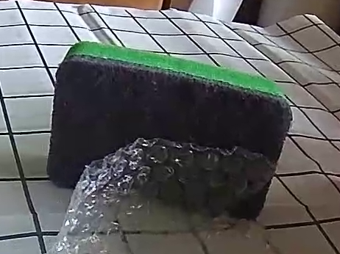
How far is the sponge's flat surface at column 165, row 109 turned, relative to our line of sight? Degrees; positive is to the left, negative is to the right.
1
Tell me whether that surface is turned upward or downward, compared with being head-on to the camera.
Downward.
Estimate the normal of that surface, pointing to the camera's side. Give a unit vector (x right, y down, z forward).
(-0.01, 0.35, -0.94)
